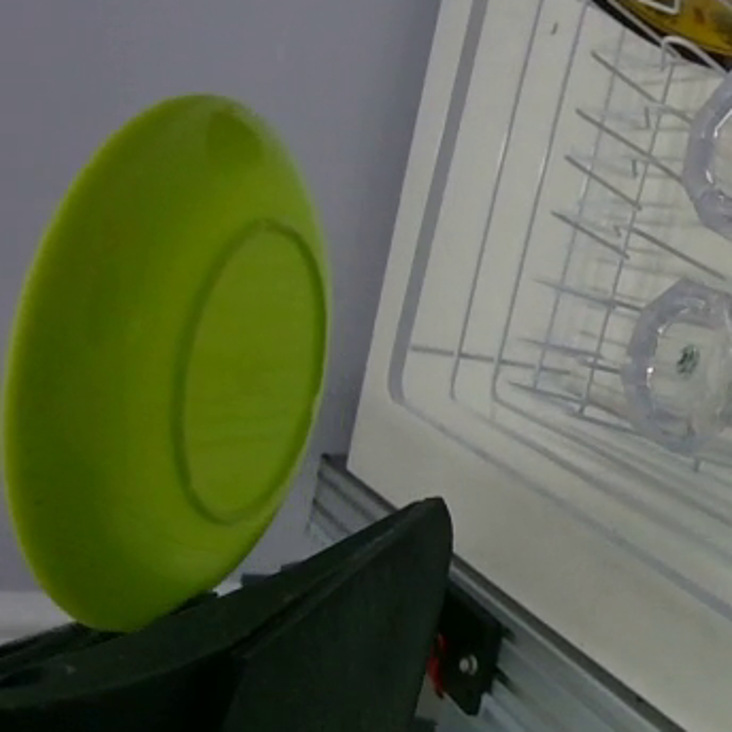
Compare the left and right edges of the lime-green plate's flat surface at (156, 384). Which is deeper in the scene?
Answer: right
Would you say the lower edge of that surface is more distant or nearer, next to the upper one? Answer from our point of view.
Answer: more distant
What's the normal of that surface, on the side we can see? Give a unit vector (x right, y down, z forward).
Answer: (0.89, 0.16, -0.43)
